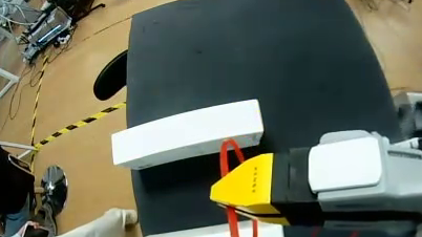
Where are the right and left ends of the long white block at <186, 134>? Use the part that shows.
<261, 118> and <112, 156>

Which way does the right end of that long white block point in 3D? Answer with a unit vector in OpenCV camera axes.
[0.98, -0.21, -0.07]

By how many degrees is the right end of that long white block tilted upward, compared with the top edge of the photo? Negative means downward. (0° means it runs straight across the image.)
14

